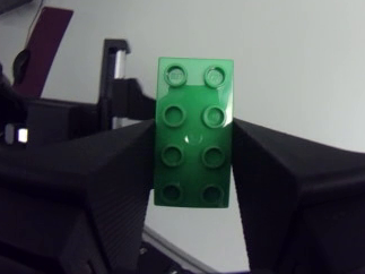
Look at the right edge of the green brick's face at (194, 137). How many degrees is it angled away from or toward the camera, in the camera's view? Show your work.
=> Normal (right, down, forward): x=-0.04, y=0.15, z=-0.99
Result: 0°
